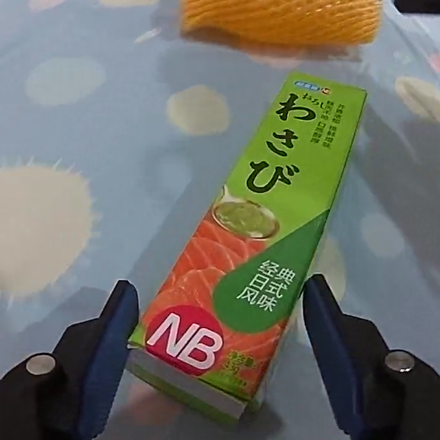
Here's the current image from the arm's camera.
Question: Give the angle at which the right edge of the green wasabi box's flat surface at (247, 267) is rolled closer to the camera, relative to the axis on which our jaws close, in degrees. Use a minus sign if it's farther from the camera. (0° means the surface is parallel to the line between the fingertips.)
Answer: 4

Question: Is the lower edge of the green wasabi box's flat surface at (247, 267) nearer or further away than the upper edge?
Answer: nearer

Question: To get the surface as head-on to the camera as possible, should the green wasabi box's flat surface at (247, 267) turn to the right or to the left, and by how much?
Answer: 0 degrees

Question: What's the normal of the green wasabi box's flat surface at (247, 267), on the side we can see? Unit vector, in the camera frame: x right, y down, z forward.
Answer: (-0.06, -0.62, -0.78)

